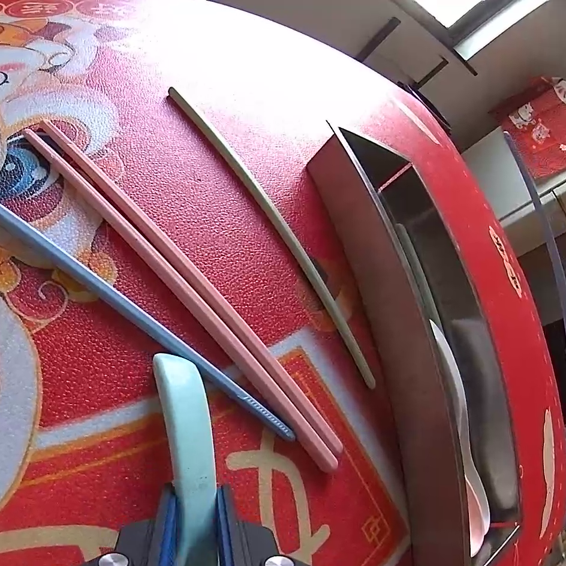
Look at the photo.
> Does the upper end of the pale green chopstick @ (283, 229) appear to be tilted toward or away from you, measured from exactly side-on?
Away
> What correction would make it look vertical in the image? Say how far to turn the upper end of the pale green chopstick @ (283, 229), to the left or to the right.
Turn it right by 34 deg
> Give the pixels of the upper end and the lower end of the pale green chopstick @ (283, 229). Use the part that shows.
(170, 87) and (374, 388)
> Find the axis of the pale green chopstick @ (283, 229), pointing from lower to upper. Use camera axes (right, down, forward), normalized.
x=-0.50, y=-0.85, z=0.16
